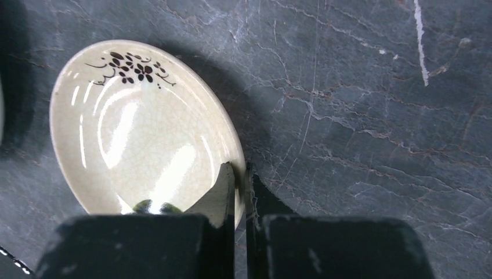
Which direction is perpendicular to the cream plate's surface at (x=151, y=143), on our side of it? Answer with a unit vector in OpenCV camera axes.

[-0.26, 0.32, -0.91]

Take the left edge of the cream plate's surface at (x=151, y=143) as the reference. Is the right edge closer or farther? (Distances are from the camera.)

Closer

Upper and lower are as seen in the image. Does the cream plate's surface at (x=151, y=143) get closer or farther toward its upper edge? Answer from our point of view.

Closer

